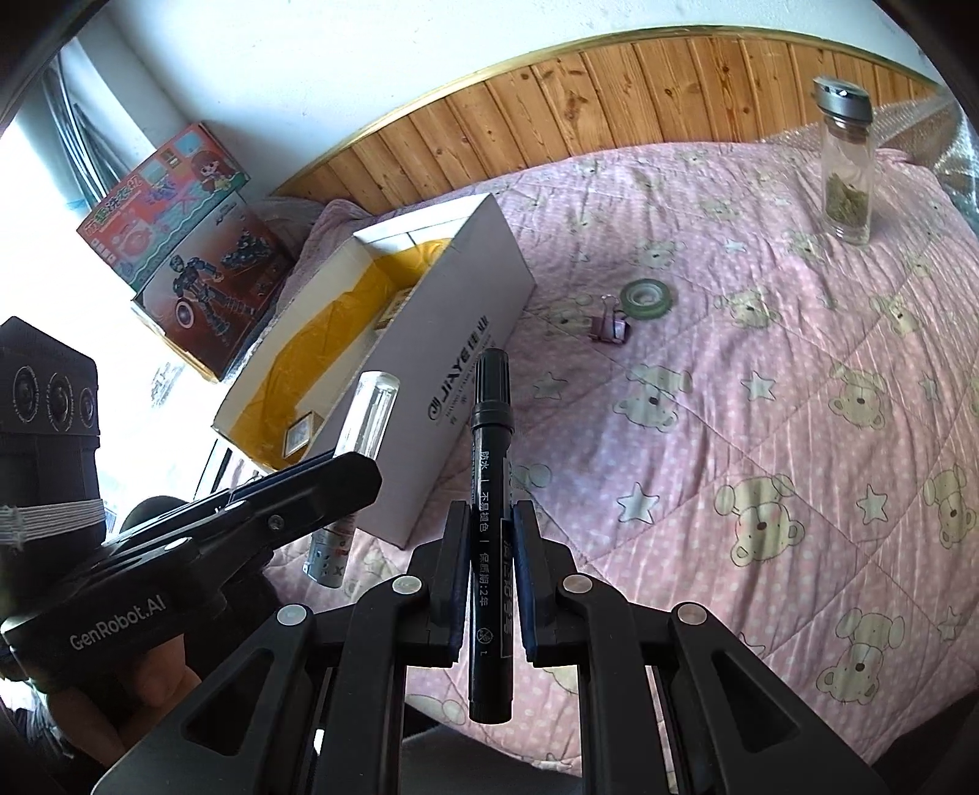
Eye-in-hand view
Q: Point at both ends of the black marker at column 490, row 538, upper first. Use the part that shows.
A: column 491, row 348 and column 489, row 723
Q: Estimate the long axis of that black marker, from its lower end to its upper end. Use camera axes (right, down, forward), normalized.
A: [0.01, -0.83, 0.56]
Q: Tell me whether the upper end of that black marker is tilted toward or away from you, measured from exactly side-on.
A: away
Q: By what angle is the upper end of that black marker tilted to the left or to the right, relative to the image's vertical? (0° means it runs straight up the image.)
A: 0°
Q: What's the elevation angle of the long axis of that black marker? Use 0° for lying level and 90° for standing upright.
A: 4°
